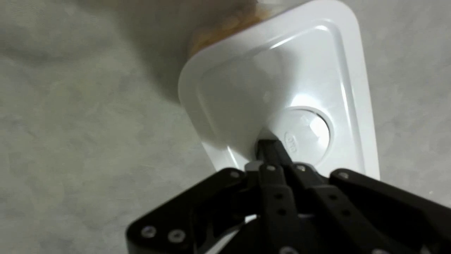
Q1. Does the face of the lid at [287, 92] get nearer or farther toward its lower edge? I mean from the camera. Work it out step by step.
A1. Normal (right, down, forward): (0.04, 0.46, -0.89)
Result: farther

